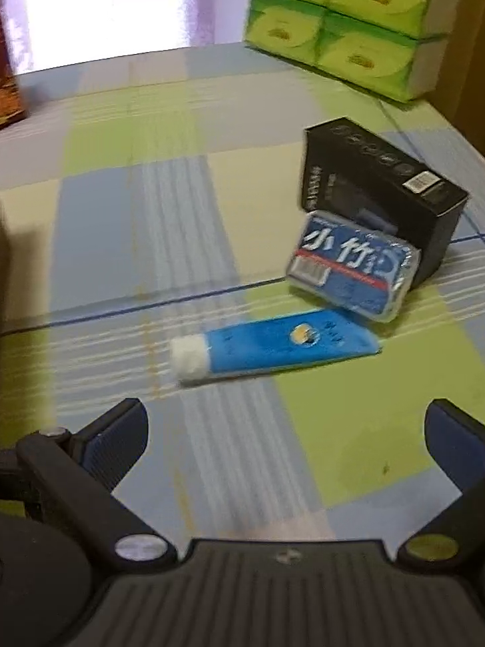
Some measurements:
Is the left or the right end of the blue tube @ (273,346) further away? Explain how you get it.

Ends: left (170,363); right (376,327)
Axis, right to left (right, down, forward): [-0.93, 0.14, -0.33]
Result: the right end

